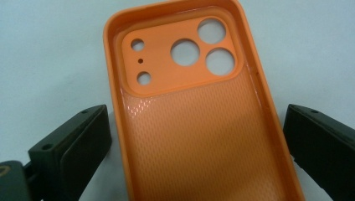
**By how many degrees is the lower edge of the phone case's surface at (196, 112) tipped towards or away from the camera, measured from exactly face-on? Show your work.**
Normal (right, down, forward): (0.00, -0.16, -0.99)
Result: 6° towards

